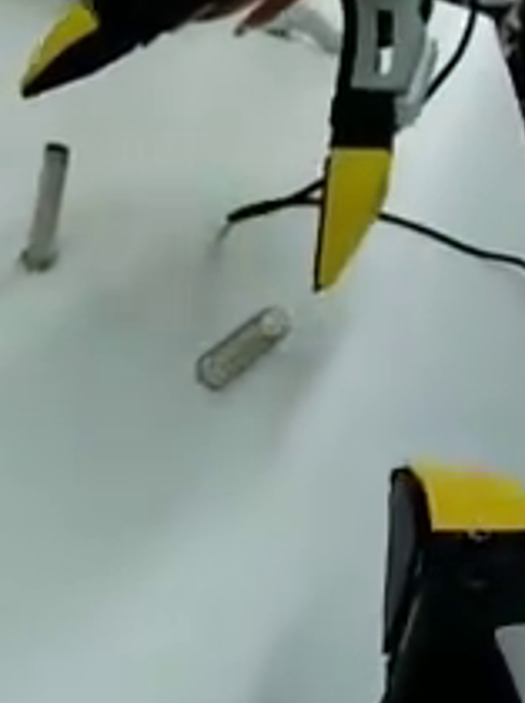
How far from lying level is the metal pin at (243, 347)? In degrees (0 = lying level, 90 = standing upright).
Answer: 4 degrees
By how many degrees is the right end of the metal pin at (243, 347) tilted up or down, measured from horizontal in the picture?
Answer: Up by 38 degrees
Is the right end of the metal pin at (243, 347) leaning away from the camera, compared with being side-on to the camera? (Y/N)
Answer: Y
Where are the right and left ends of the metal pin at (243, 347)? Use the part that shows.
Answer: (286, 313) and (199, 381)
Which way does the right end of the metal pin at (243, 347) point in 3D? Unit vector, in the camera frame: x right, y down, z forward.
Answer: x=0.54, y=-0.44, z=0.72
